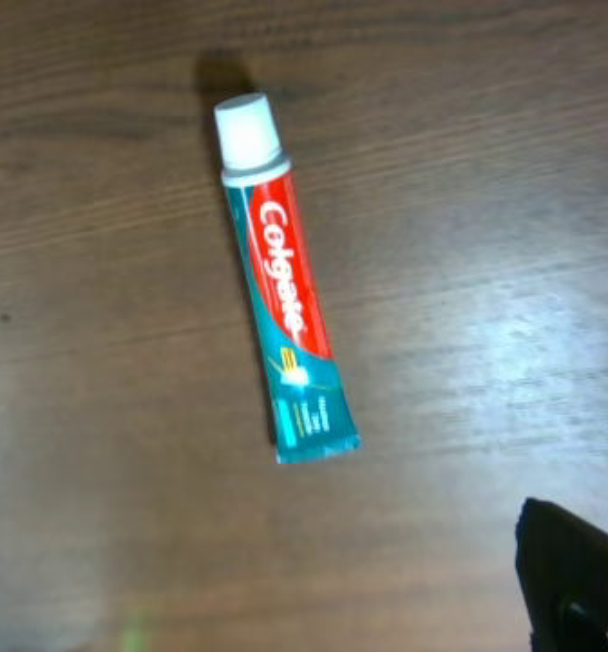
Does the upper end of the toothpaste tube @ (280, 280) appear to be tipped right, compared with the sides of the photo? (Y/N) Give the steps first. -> Ends: upper (240, 96); lower (318, 459)
Result: N
